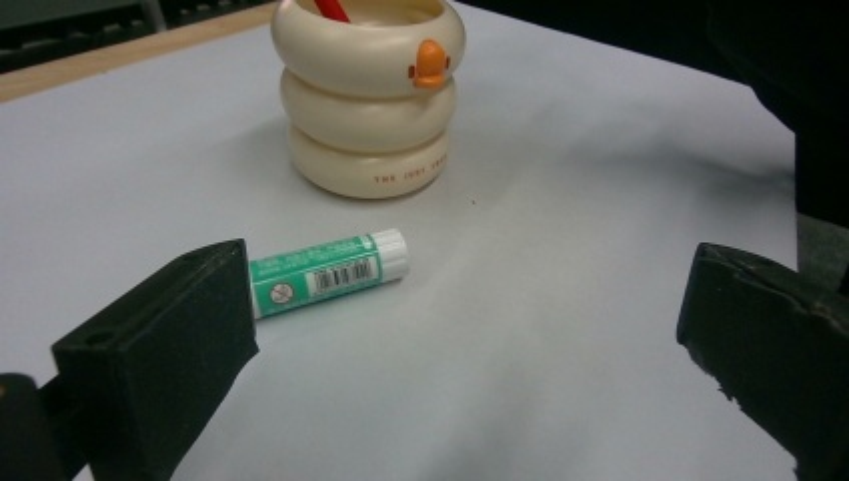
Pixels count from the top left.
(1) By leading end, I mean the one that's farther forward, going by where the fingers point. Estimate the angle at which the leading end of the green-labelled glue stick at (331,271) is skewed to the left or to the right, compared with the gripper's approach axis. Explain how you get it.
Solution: Ends: right (407,251); left (248,292)
Axis, left to right (right, down, forward): [0.90, -0.23, 0.37]
Fingers: [0.00, -0.30, 0.95]
Result: 65° right
